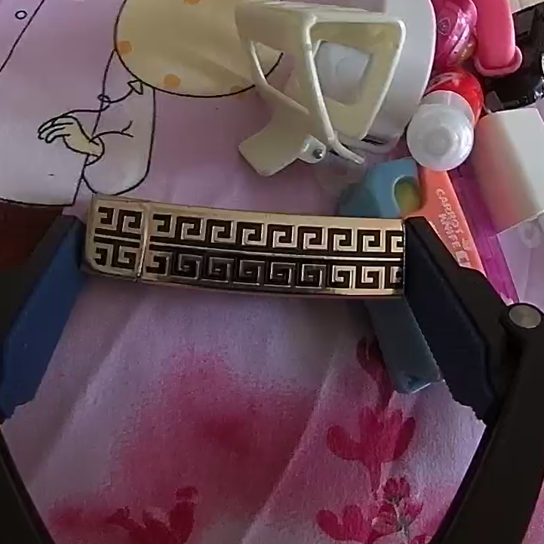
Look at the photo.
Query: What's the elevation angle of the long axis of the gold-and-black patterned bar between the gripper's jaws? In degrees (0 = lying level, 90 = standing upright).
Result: 17°
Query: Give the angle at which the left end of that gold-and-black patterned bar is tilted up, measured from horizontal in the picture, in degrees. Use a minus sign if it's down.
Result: 5
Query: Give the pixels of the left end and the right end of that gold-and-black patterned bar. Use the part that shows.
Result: [84, 231] and [405, 260]
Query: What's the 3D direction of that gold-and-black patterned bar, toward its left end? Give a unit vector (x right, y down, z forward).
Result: x=-1.00, y=-0.08, z=-0.04
